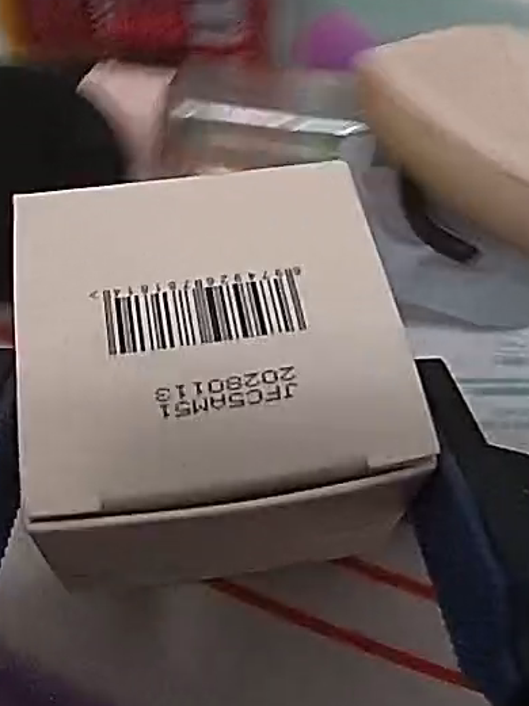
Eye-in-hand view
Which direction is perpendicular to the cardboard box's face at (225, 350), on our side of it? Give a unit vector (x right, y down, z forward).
(0.07, -0.52, -0.85)

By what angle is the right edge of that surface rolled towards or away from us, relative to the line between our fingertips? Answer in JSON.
{"direction": "away", "degrees": 1}

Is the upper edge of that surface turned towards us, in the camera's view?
nope

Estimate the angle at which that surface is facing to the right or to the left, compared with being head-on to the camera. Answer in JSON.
{"direction": "right", "degrees": 2}

